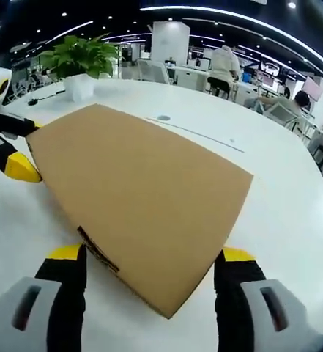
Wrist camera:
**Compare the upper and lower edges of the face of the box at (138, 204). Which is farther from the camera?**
Upper

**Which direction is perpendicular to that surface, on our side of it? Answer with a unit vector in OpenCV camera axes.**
x=0.08, y=-0.70, z=-0.71

